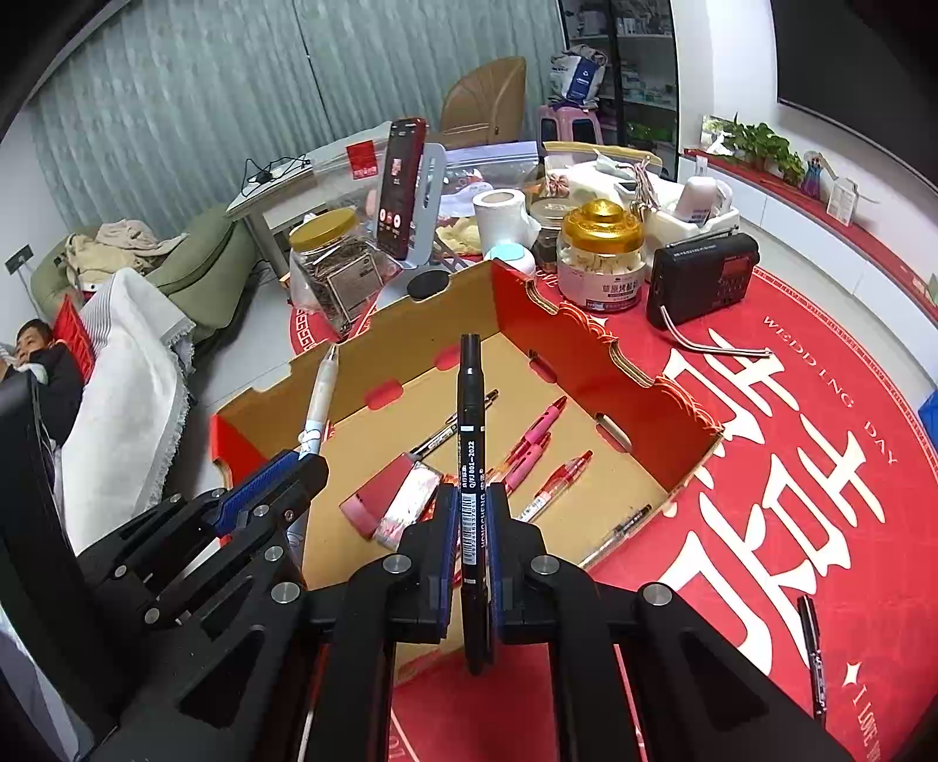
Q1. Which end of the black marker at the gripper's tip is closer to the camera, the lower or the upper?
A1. Lower

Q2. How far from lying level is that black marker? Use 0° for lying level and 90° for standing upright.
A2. 12 degrees

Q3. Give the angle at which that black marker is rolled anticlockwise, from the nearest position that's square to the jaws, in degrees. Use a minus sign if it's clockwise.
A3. 2

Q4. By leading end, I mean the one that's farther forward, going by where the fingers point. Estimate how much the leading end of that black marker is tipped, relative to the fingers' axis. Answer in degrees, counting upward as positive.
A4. 48

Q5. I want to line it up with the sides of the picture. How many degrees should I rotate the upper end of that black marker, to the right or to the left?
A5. Turn it 2 degrees right

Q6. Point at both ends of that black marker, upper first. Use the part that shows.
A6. [468, 334] and [478, 674]

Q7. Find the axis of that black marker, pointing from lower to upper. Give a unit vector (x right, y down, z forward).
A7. (-0.02, -0.86, 0.50)

